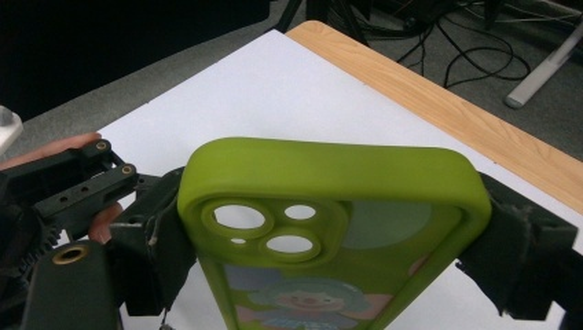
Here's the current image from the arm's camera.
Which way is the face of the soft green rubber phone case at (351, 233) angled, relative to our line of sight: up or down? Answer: down
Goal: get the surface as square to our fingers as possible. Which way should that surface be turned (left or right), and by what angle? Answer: turn it 1 deg right
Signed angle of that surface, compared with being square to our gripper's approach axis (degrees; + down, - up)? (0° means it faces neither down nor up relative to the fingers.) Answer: 27
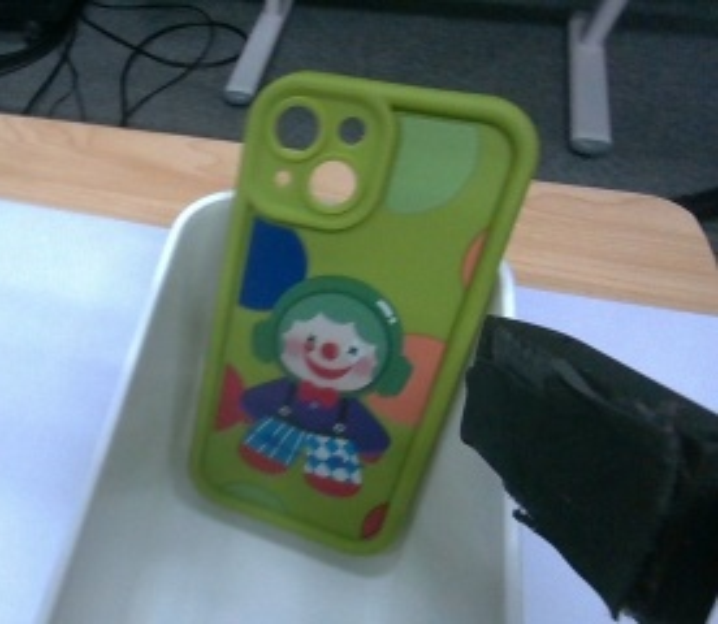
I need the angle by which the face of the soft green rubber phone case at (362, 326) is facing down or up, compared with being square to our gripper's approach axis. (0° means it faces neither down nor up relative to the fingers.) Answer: 2 deg down
